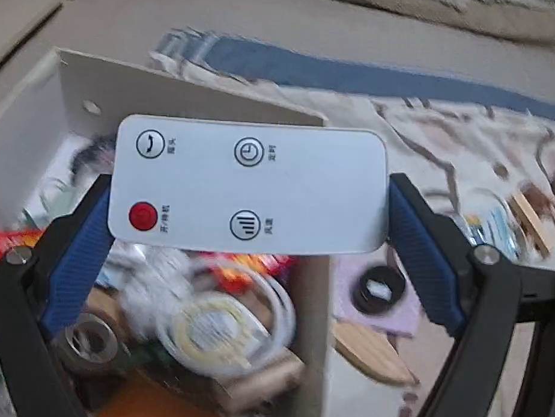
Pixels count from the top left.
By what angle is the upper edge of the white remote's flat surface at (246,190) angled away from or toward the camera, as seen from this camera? away by 5 deg
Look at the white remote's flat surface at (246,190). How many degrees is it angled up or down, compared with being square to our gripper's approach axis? up by 37 deg
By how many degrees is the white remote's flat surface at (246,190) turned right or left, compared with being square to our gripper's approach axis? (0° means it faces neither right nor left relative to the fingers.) right by 2 deg
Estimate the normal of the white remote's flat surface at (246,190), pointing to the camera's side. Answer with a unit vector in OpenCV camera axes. (0.12, -0.03, -0.99)
